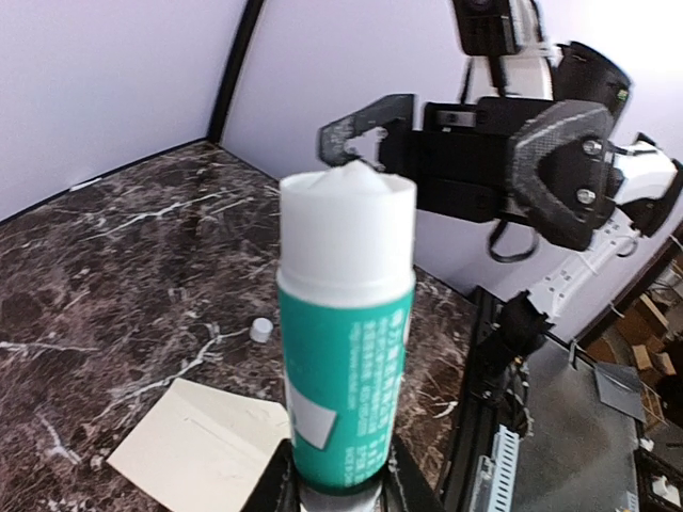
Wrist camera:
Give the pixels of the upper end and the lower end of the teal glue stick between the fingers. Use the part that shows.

(347, 161) and (344, 494)

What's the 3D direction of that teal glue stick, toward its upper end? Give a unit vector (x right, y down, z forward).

x=0.00, y=-0.94, z=-0.34

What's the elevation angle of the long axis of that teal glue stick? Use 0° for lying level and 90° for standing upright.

61 degrees

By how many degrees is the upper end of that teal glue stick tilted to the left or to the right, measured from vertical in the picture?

0 degrees

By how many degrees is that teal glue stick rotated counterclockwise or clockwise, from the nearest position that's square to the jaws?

CW by 1 degree

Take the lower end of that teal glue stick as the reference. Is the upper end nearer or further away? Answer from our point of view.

nearer

